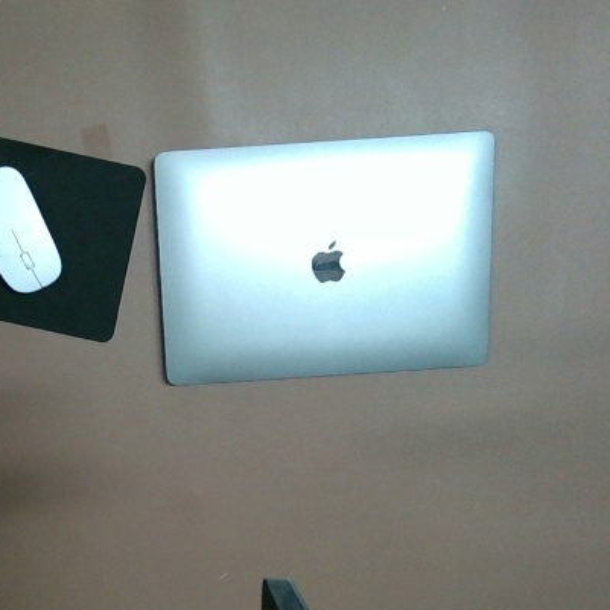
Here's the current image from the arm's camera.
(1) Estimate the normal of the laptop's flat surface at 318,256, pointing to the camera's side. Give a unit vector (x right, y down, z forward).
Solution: [0.28, 0.06, -0.96]
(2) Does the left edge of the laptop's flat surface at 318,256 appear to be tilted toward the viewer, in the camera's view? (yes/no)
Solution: Yes.
